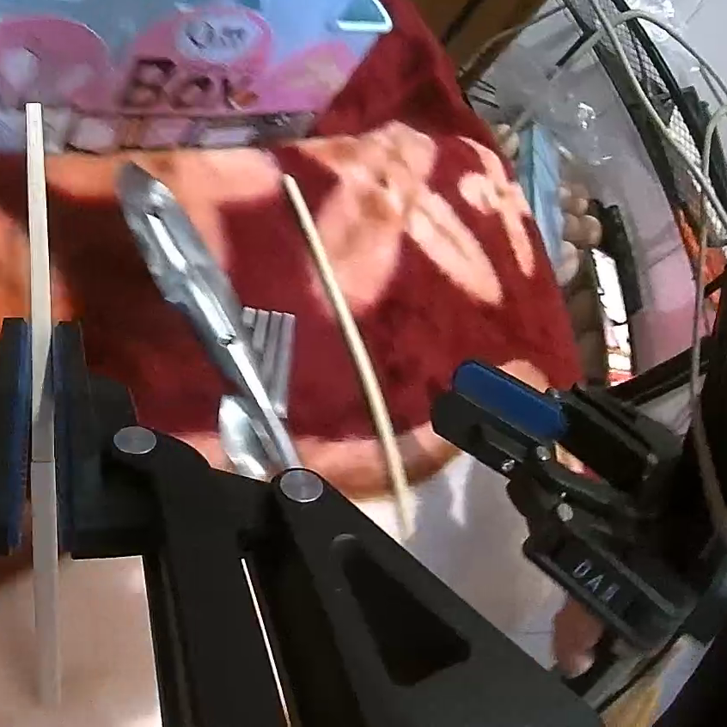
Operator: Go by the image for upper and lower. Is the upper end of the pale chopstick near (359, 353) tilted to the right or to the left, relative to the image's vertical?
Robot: left
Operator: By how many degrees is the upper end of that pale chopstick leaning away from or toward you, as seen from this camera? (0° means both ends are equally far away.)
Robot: 0 degrees
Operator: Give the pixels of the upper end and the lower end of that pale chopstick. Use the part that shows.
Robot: (282, 174) and (412, 537)
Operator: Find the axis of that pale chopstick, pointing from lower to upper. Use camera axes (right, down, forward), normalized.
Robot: x=-0.38, y=-0.93, z=-0.02
